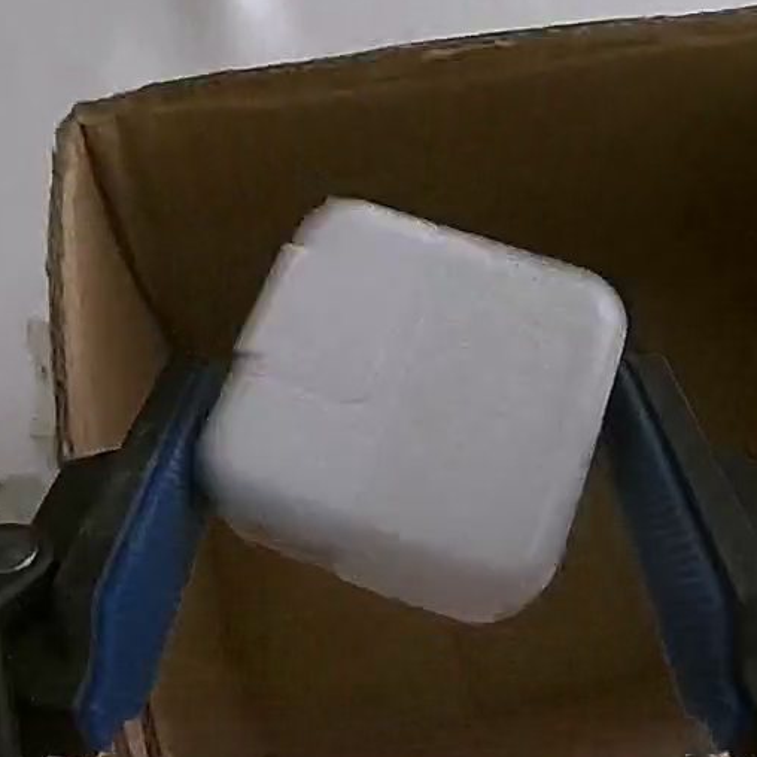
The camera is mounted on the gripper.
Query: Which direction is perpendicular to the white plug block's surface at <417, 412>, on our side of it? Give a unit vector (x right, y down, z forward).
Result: [-0.03, -0.28, -0.96]
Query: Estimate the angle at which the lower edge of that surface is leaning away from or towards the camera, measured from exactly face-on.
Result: 14 degrees towards the camera.
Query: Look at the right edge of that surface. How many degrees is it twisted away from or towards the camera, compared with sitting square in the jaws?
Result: 1 degree towards the camera.
